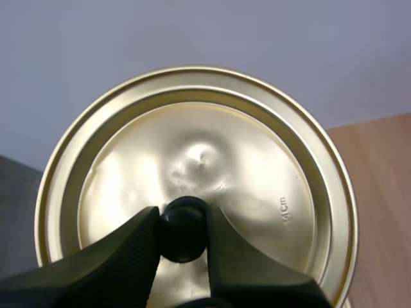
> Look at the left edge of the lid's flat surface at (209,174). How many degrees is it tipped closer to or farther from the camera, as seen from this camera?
4° farther.
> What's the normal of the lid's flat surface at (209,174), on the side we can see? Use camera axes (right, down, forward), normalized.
[-0.08, -0.11, -0.99]
